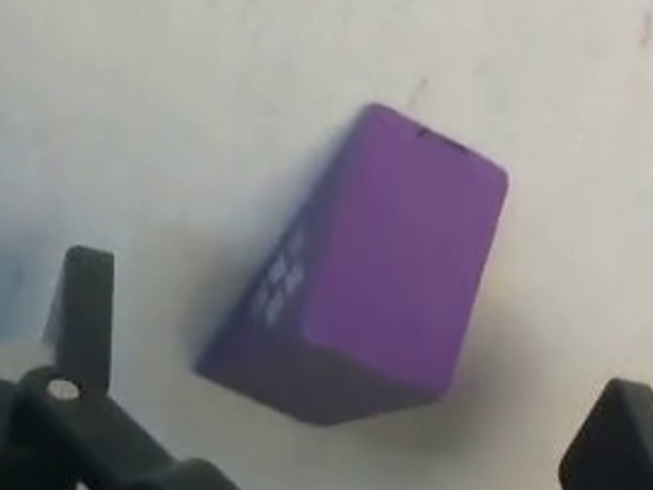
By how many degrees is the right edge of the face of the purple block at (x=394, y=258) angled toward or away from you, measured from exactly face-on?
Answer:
29° away from me
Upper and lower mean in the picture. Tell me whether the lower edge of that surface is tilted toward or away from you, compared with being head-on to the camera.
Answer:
toward me
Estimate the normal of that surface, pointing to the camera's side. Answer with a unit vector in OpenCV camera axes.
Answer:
[0.44, -0.18, -0.88]
